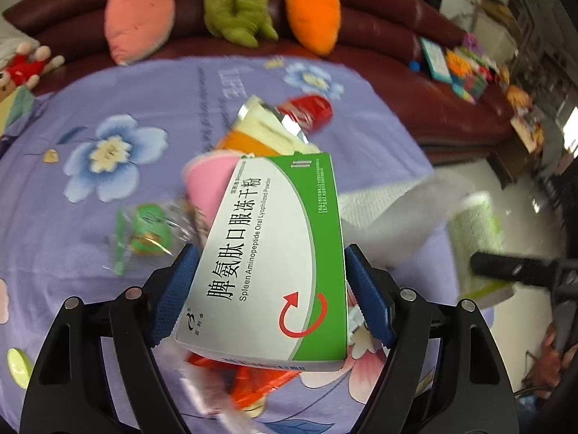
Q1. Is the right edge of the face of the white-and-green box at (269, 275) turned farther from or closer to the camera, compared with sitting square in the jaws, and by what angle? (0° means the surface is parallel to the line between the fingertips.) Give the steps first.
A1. Normal (right, down, forward): (-0.12, -0.64, -0.76)
Line between the fingertips: (1.00, 0.00, 0.10)
Result: 11 deg closer to the camera

